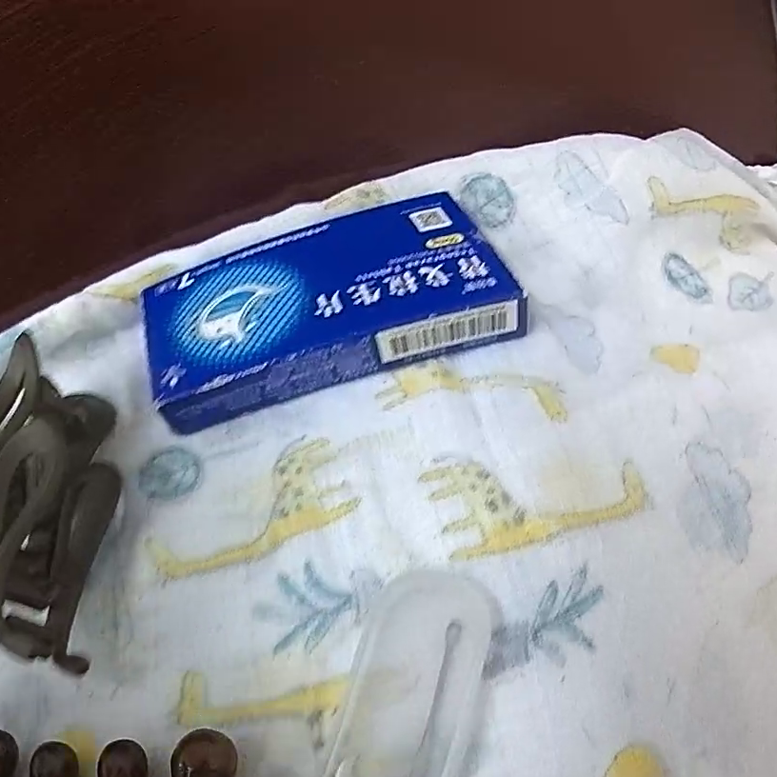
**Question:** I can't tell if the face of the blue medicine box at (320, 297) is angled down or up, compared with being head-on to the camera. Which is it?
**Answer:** up

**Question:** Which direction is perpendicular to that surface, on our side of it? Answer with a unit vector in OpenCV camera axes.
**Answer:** [-0.12, -0.59, -0.80]

